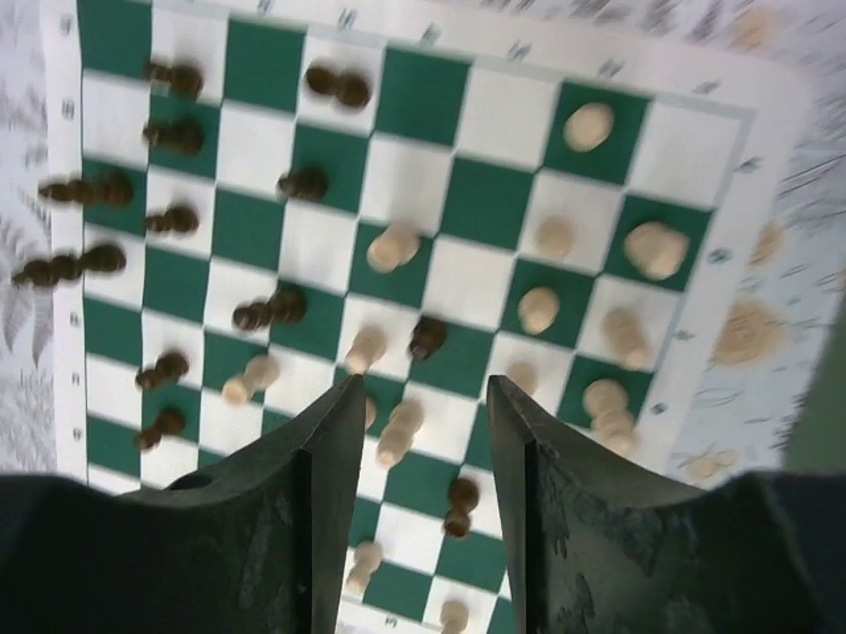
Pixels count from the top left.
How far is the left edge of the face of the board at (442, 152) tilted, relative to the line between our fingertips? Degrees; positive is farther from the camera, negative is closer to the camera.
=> 11
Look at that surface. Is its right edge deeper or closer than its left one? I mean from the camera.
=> closer
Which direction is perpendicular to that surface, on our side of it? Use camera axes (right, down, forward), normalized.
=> x=-0.19, y=0.27, z=-0.94
